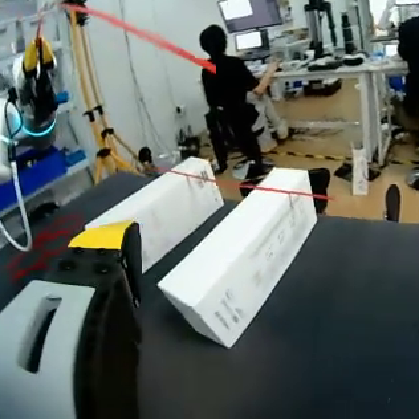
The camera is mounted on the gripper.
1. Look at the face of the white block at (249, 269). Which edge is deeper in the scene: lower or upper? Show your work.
Normal (right, down, forward): [0.70, 0.17, -0.70]
Result: lower
